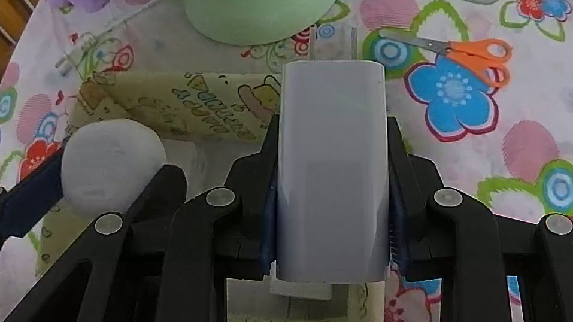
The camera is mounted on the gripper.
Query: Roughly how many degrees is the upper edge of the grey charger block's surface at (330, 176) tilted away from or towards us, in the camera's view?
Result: 1° away
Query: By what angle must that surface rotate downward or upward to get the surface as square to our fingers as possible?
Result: turn it 38° down
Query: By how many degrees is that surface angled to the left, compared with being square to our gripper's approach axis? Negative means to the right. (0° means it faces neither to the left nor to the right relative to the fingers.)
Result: 0
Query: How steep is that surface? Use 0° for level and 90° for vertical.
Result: 15°
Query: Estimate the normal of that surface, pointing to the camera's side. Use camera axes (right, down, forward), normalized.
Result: (-0.12, -0.06, -0.99)
